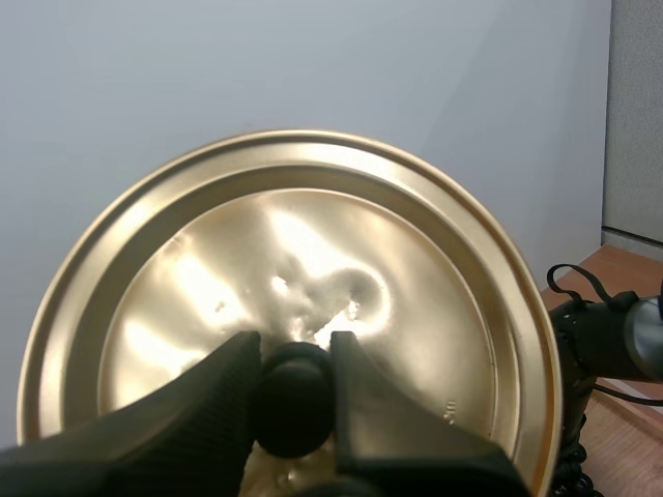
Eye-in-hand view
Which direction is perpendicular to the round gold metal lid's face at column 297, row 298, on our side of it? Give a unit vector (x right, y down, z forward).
x=0.00, y=-0.08, z=-1.00
